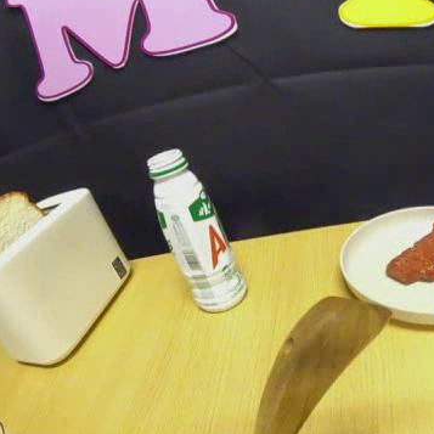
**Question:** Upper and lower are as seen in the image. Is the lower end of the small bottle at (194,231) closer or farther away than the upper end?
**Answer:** farther away

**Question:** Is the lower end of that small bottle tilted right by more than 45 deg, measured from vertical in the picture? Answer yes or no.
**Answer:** no

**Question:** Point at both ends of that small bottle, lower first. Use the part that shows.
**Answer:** (229,309) and (160,152)

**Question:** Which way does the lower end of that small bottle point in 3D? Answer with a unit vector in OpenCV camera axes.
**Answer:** x=0.33, y=0.91, z=0.25

